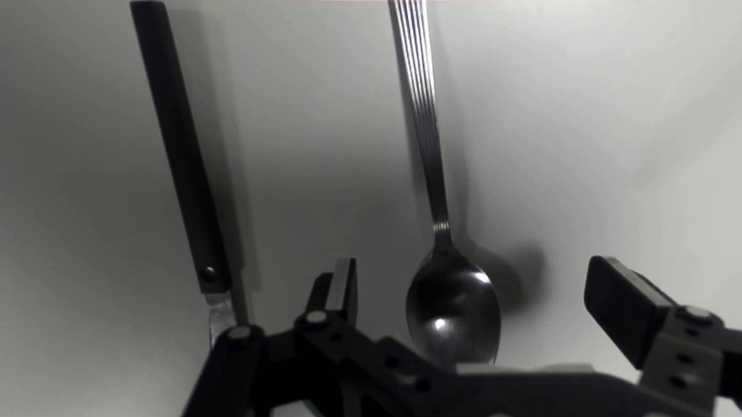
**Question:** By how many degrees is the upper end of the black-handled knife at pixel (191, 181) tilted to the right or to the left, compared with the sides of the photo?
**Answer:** Left by 13°.

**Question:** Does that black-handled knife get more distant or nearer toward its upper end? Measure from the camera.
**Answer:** Nearer.

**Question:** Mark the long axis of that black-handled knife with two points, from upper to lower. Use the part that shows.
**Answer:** (147, 0) and (229, 340)

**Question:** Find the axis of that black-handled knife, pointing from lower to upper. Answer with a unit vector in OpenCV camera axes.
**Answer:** (-0.08, -0.93, -0.35)

